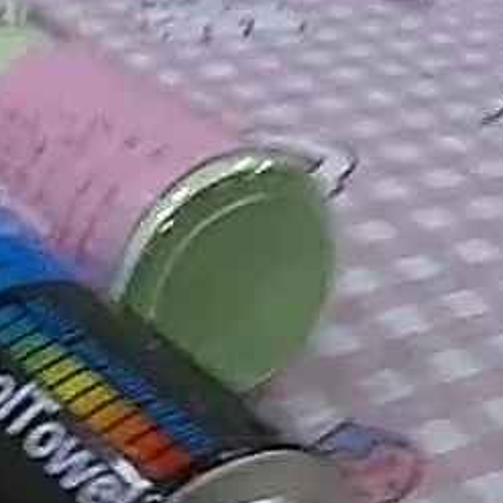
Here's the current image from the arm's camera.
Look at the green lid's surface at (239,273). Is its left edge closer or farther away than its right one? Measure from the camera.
Closer
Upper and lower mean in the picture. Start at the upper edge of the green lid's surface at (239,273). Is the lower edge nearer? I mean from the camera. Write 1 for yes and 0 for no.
0
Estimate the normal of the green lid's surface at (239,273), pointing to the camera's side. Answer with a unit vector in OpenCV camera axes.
x=0.60, y=0.37, z=-0.71
